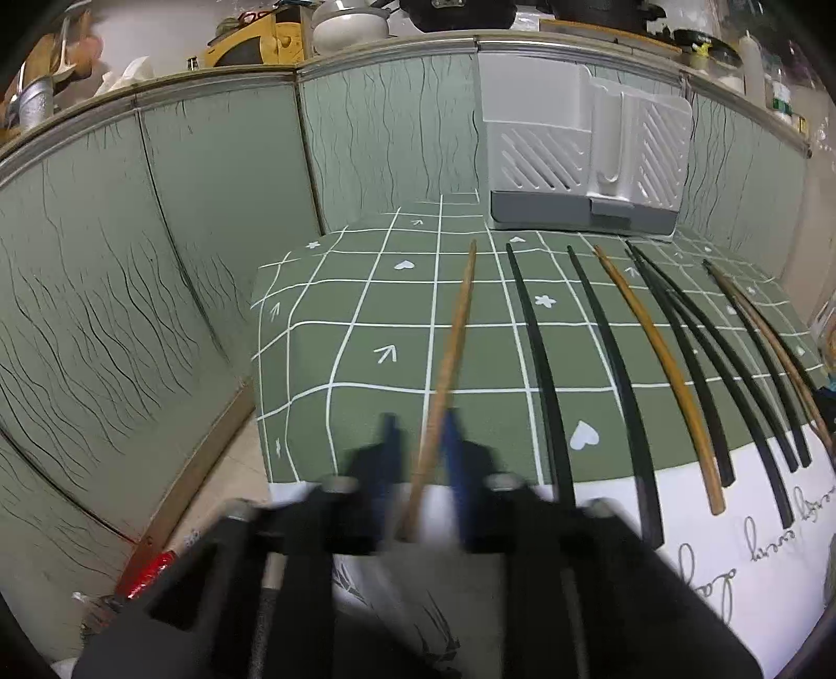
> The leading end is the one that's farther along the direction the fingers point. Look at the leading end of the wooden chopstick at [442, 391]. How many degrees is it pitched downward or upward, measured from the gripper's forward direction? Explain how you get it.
Ends: upper [477, 240]; lower [403, 540]
Axis, lower to upper (right, down, forward): x=0.24, y=-0.64, z=0.73
Fingers: x=-0.01, y=-0.24, z=0.97
Result: 27 degrees upward
